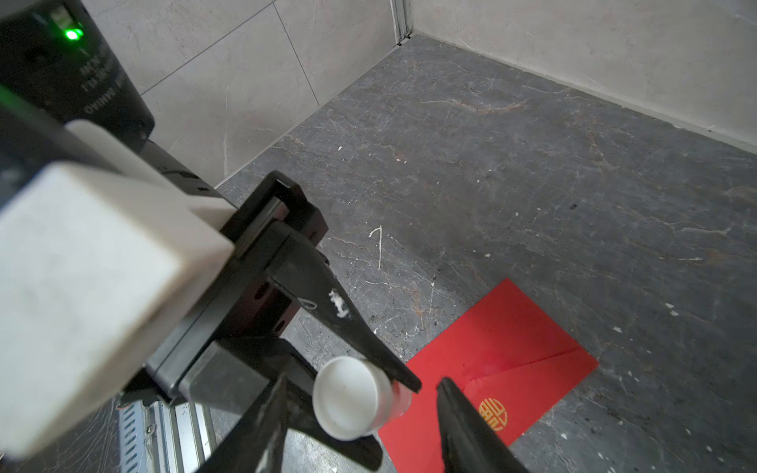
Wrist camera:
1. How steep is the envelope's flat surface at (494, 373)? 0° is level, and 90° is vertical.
0 deg.
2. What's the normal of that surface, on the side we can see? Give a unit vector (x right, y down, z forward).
[-0.24, -0.49, -0.83]
